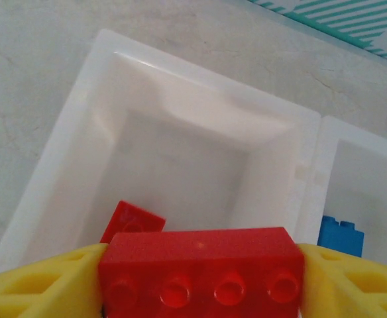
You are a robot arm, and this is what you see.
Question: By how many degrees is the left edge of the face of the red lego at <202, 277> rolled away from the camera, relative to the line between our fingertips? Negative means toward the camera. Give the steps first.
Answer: Normal (right, down, forward): (0.02, 0.12, -0.99)
Line between the fingertips: (1.00, -0.01, -0.02)
Result: -3

